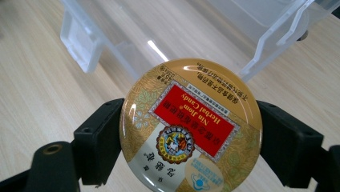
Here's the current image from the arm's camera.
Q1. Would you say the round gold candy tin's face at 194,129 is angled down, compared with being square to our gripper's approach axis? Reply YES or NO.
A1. NO

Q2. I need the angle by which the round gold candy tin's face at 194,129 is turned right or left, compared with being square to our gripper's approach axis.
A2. 4 degrees left

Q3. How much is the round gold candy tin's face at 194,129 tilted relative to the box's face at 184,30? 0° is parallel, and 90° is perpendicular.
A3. 10 degrees

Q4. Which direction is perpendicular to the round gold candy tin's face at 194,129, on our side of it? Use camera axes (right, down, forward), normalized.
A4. (-0.05, -0.19, -0.98)

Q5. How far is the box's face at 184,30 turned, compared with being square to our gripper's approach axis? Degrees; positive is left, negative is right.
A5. -2

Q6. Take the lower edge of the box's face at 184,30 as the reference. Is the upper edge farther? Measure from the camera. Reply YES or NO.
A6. YES

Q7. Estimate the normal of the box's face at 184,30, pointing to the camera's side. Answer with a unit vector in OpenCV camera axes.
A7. (0.03, -0.33, -0.94)

